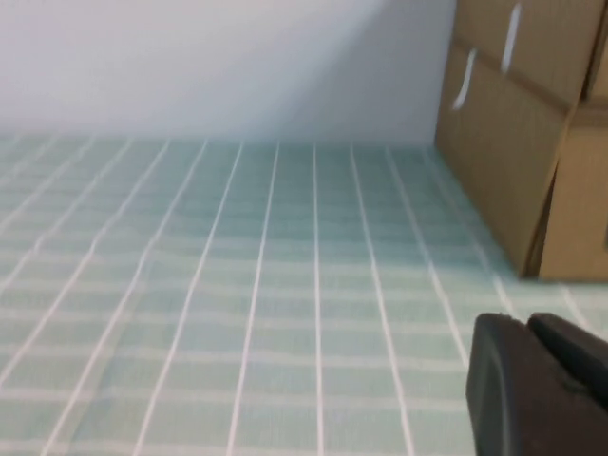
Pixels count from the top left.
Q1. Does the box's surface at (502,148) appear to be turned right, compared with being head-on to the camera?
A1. no

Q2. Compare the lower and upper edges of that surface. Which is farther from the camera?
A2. upper

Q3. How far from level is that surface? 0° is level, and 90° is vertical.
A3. 85°

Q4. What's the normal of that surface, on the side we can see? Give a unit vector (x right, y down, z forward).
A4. [-0.99, -0.10, -0.07]

